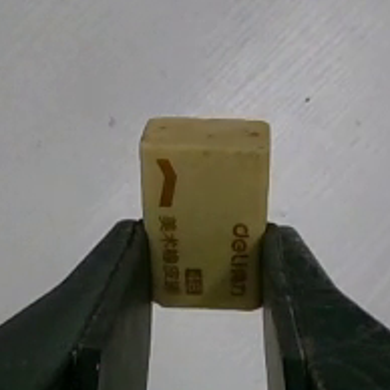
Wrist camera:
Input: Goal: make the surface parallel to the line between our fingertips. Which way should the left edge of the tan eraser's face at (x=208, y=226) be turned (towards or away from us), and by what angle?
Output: turn it towards us by 3 deg
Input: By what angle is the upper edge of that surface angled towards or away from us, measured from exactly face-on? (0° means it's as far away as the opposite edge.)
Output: towards us by 32 deg
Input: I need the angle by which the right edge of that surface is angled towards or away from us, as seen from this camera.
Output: towards us by 6 deg
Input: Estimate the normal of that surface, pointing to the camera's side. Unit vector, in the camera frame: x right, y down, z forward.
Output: (-0.10, 0.49, -0.86)
